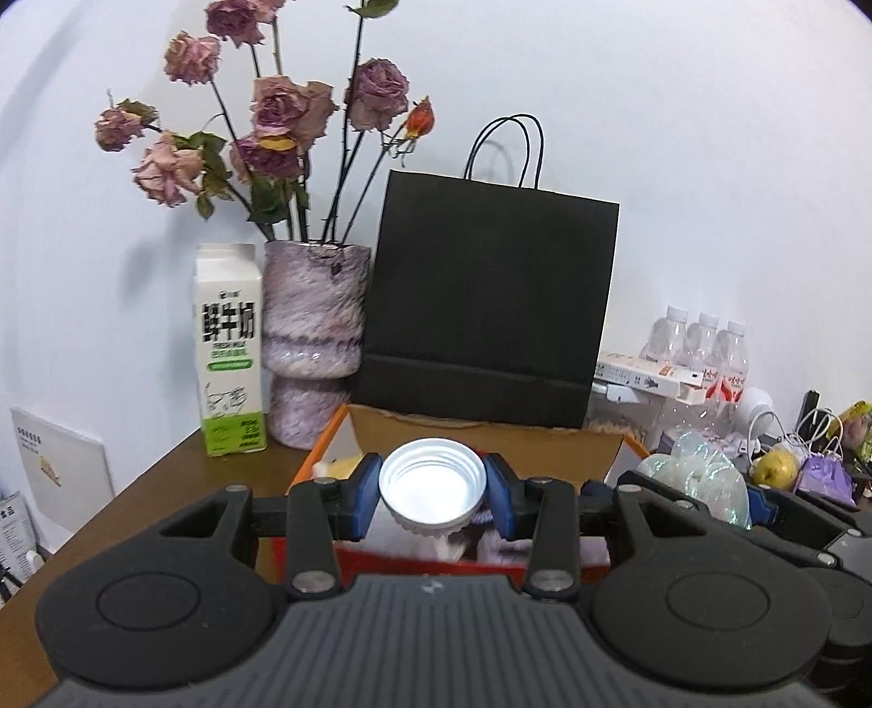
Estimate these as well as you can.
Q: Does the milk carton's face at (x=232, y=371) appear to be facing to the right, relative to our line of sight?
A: Yes.
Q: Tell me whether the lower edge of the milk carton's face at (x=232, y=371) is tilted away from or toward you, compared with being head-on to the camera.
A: Away from me.
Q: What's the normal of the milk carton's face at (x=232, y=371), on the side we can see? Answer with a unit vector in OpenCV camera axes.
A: x=0.58, y=0.24, z=-0.78
